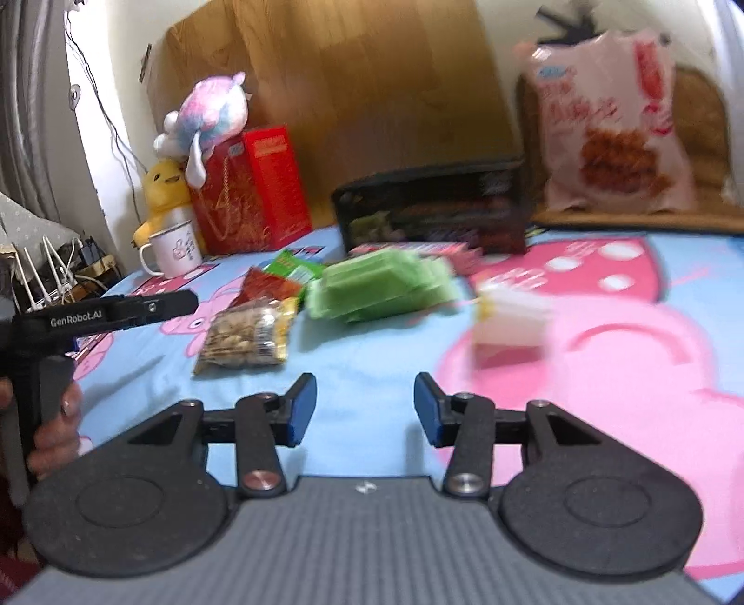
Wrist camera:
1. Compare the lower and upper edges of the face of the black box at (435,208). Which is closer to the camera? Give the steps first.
Normal (right, down, forward): (-0.34, 0.43, -0.84)
Result: the upper edge
